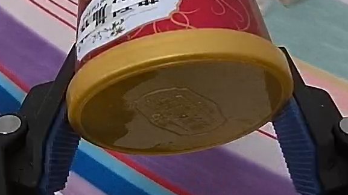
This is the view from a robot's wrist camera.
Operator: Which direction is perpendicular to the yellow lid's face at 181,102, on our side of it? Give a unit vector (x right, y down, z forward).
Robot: [0.14, 0.86, -0.49]
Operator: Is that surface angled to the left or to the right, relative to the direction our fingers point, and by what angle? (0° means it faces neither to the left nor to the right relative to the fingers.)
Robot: to the right by 9°
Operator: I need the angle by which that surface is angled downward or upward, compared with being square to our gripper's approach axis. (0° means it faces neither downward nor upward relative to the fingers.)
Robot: downward by 24°
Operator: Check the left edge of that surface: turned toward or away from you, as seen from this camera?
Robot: toward me
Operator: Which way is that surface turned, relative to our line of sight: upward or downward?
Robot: downward
